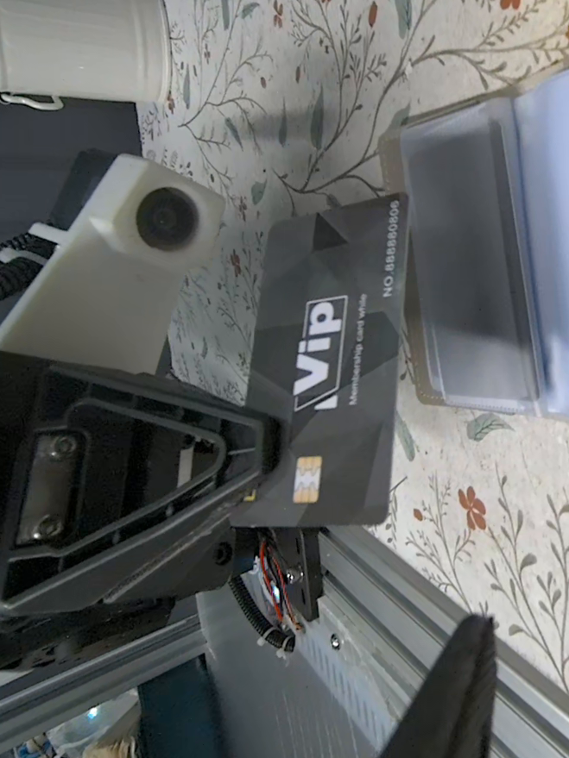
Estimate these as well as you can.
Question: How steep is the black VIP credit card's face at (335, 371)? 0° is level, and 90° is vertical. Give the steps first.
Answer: Normal (right, down, forward): x=-0.75, y=-0.18, z=-0.64
Up: x=-0.93, y=0.19, z=-0.31
Result: 31 degrees

